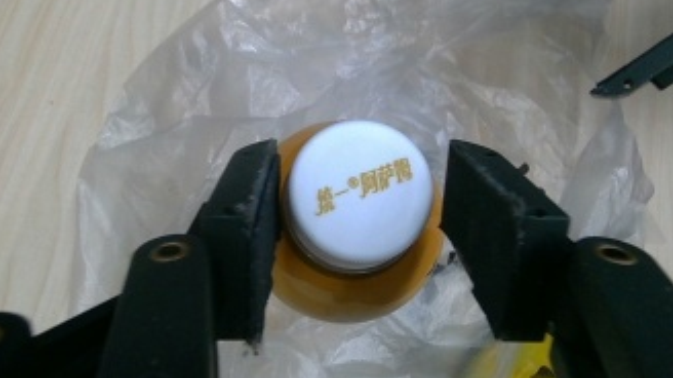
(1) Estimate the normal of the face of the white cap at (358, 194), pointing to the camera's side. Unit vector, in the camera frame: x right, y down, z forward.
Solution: [0.10, -0.11, -0.99]
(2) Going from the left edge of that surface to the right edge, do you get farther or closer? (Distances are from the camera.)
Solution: Farther.
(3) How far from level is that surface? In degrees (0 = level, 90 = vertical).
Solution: 5 deg.
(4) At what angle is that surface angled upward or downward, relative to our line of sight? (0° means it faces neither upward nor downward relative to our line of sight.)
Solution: 6 deg upward.
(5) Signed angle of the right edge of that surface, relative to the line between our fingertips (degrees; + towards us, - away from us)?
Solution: -4
